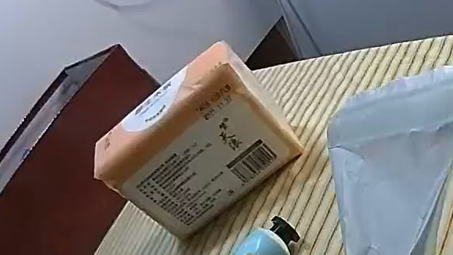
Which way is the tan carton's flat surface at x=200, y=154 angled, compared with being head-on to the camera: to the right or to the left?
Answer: Right.
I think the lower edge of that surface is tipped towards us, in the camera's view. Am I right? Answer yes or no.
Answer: No.
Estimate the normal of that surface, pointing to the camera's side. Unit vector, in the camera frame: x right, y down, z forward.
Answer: x=0.16, y=0.52, z=-0.84
